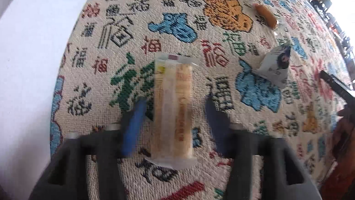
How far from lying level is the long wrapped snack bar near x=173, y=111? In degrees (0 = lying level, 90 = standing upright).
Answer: 2°
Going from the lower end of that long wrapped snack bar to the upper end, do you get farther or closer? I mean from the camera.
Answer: farther
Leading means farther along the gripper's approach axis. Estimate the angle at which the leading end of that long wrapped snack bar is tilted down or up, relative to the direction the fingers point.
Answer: up by 47°
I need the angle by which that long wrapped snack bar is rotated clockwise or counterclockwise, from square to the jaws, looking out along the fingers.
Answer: clockwise by 2°
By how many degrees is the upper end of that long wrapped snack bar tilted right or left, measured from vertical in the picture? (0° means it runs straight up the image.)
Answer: right by 1°
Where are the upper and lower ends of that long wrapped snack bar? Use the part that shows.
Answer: x=174, y=52 and x=171, y=170
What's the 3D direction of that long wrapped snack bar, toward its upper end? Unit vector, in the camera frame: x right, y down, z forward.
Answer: [0.01, -0.97, 0.22]
